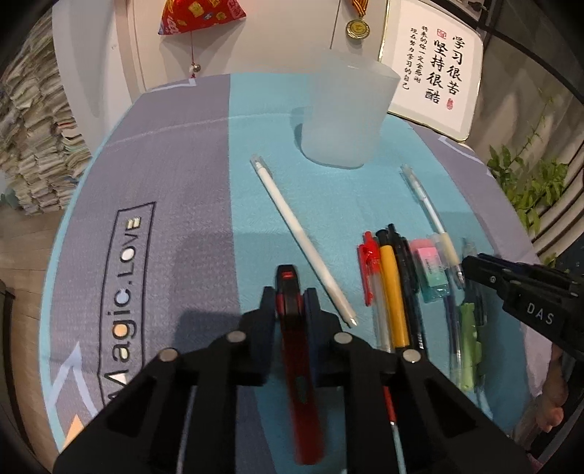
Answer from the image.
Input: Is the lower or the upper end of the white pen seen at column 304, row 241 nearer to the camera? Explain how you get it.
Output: Ends: upper column 252, row 156; lower column 354, row 326
Axis, lower to upper (right, down, forward): (-0.46, -0.78, 0.42)
Result: The lower end.
